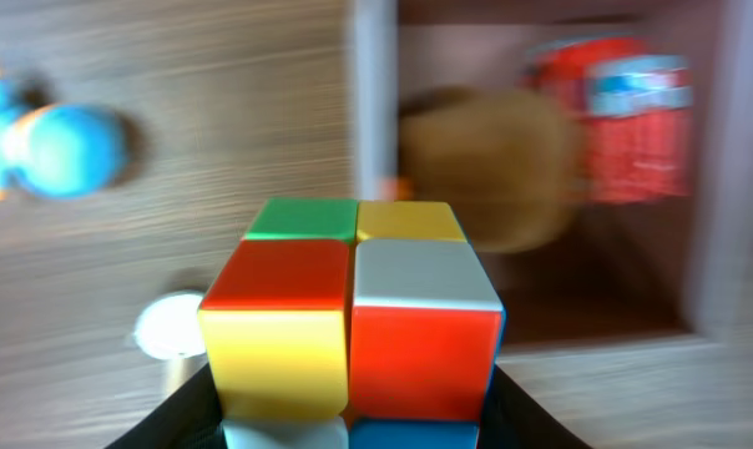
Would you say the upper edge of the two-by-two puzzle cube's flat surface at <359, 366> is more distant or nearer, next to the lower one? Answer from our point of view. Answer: Nearer
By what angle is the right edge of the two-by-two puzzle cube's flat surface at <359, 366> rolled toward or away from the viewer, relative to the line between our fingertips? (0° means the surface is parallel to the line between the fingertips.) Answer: 0 deg
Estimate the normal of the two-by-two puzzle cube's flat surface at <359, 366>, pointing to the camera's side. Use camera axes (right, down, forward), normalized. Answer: [0.05, 0.42, -0.91]
